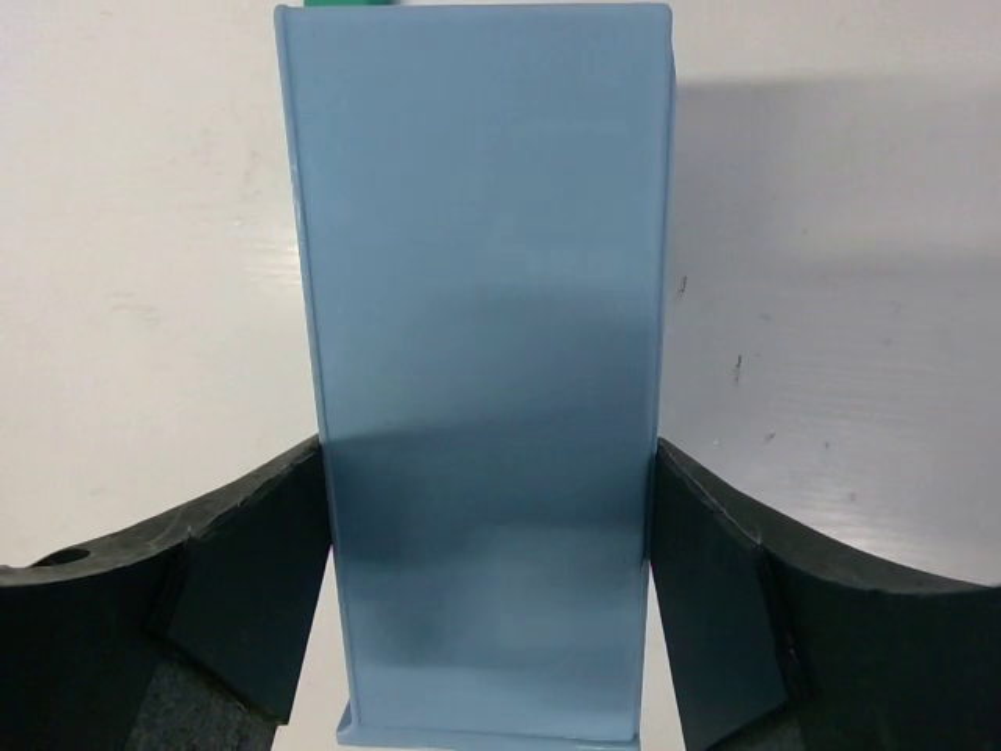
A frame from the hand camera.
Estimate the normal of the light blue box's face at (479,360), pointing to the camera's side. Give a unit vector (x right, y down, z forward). x=-0.08, y=0.30, z=-0.95
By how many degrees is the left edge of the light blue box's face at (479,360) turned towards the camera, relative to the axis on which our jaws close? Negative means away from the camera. -3
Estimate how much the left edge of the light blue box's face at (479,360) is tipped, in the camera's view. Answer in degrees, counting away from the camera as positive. 7
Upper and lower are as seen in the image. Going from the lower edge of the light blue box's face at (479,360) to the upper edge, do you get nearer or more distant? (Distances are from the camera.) Nearer.
